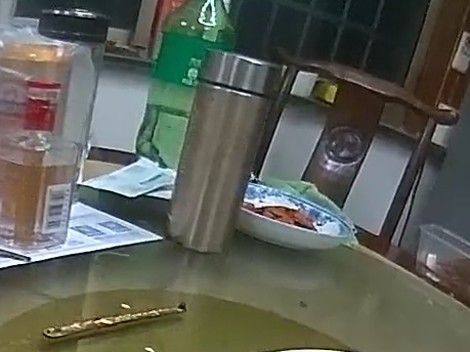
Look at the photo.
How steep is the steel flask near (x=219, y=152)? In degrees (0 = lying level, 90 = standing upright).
89°
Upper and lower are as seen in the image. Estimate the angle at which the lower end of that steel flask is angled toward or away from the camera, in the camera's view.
9° away
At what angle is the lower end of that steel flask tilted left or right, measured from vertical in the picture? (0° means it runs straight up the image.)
15° left
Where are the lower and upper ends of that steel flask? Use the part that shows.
(x=192, y=250) and (x=246, y=55)
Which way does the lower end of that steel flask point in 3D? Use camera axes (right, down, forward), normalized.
[-0.28, 0.94, 0.18]
